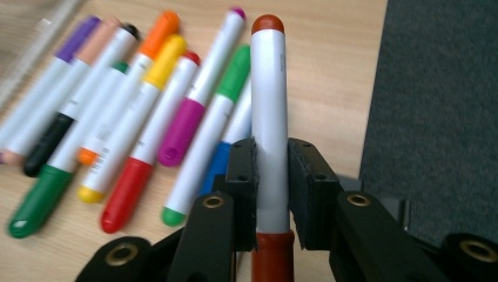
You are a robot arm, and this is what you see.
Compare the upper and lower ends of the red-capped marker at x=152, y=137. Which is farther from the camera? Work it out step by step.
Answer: Ends: lower x=107, y=232; upper x=193, y=52
Axis, upper to lower (right, down, forward): (-0.32, 0.90, -0.29)
Result: the upper end
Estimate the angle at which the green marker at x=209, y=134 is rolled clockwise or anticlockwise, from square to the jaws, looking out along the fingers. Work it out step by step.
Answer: Ends: upper x=248, y=45; lower x=169, y=225
Axis, lower to upper (right, down, forward): (0.35, -0.90, 0.26)
Fingers: (-0.01, -0.31, 0.95)
Result: clockwise by 24°
